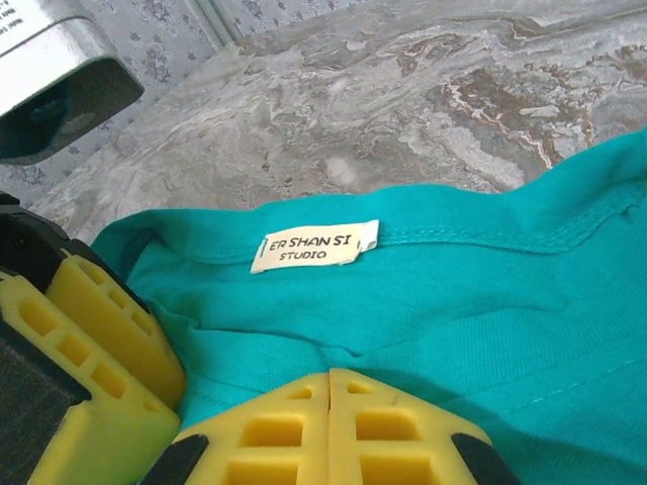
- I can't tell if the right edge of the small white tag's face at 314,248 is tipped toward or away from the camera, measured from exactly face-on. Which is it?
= toward
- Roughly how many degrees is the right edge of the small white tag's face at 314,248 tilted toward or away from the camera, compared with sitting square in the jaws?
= 25 degrees toward
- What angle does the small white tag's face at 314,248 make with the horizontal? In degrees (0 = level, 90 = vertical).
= 12 degrees
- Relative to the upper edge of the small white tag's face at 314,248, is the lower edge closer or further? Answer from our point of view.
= closer
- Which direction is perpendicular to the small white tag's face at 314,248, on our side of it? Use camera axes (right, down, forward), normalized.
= (-0.44, -0.48, -0.75)
